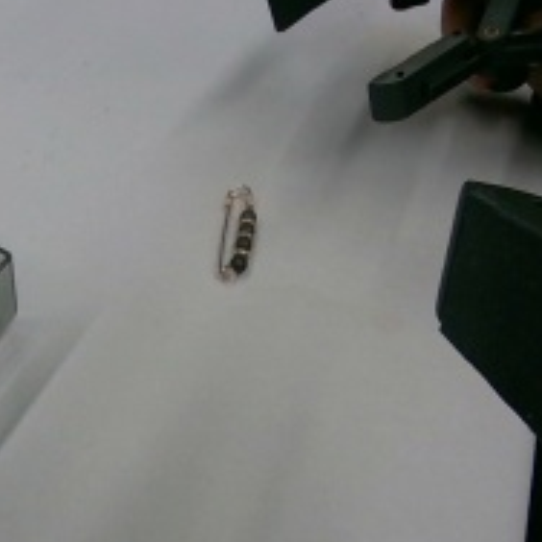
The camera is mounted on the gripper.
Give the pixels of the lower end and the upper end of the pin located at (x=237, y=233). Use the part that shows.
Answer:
(x=232, y=281) and (x=243, y=185)
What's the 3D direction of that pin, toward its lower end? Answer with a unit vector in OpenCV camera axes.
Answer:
[-0.04, 0.74, -0.67]
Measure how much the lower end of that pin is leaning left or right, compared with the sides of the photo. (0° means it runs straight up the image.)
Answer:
6° left
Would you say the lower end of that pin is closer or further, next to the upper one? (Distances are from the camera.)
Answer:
closer
